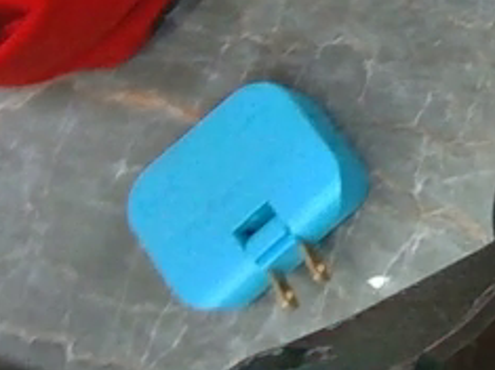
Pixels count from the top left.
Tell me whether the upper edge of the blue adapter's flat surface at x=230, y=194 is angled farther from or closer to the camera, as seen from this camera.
Farther

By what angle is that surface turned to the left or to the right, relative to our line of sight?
38° left

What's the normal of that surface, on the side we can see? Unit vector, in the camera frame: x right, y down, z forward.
(-0.60, -0.16, -0.79)

